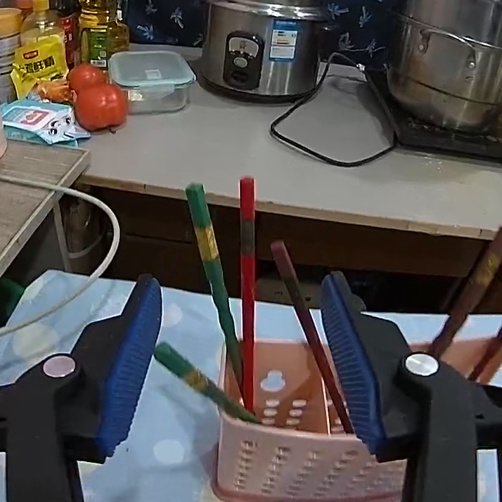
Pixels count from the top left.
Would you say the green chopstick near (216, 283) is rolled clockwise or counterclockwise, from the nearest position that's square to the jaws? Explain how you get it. Ends: lower (242, 383); upper (192, 183)
Axis, upper to lower (right, down, forward): x=0.16, y=0.84, z=0.52
Fingers: x=-0.04, y=-0.44, z=0.90
Result: counterclockwise
